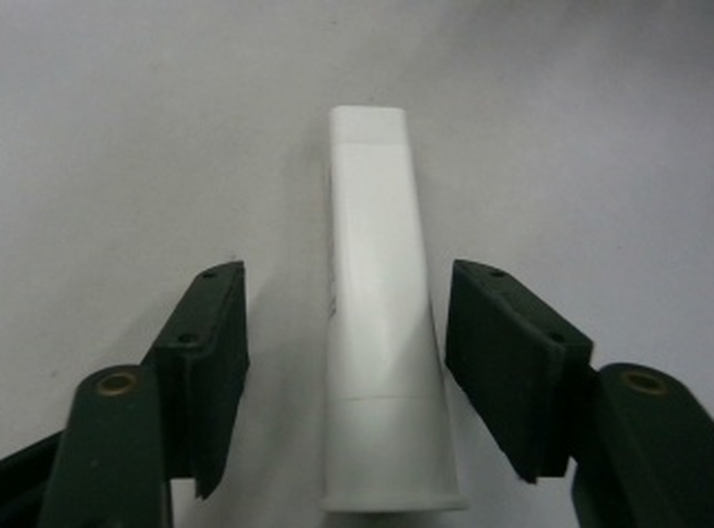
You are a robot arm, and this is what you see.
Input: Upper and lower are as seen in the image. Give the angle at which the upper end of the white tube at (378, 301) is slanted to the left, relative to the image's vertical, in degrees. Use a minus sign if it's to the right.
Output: 4
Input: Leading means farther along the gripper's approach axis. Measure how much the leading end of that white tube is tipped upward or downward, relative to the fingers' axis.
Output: 45 degrees upward
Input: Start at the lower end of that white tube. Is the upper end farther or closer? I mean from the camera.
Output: farther
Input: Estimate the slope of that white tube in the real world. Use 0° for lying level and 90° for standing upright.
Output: 3 degrees
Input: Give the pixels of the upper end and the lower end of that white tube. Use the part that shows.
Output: (365, 105) and (391, 511)
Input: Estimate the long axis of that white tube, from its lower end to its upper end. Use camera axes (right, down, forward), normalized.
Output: (-0.04, -0.89, 0.45)
